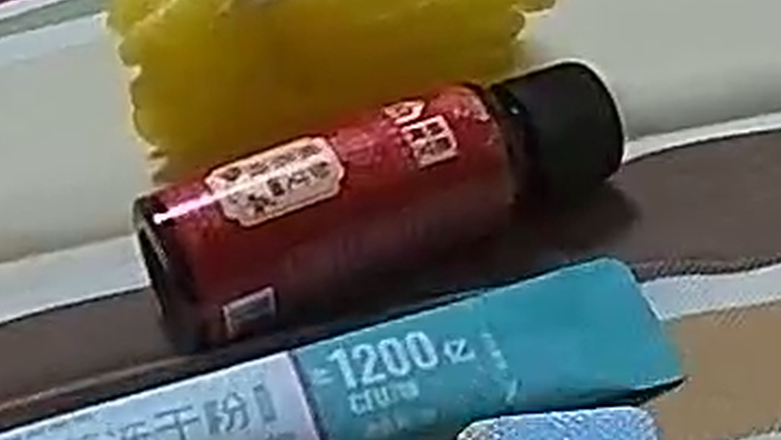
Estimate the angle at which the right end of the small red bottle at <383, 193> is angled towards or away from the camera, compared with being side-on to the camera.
Away from the camera by 19 degrees
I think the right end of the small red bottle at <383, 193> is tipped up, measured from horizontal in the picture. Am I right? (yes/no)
Yes
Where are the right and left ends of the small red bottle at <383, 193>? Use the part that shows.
<616, 103> and <154, 289>
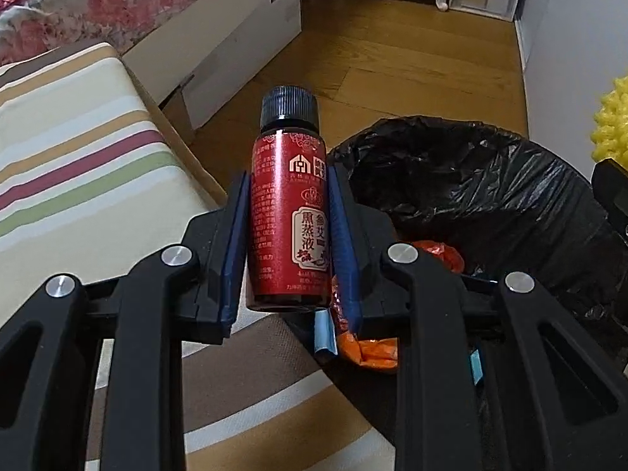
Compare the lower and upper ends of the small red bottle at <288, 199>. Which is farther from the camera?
The upper end
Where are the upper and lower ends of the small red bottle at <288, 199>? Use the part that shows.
<287, 86> and <288, 311>
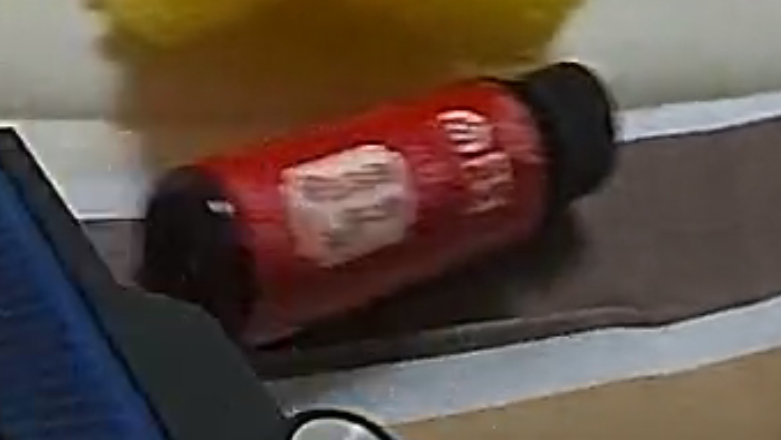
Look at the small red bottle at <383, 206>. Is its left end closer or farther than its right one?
Closer
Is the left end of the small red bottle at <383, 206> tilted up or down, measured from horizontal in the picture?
Down
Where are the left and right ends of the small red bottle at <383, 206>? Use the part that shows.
<142, 278> and <616, 120>
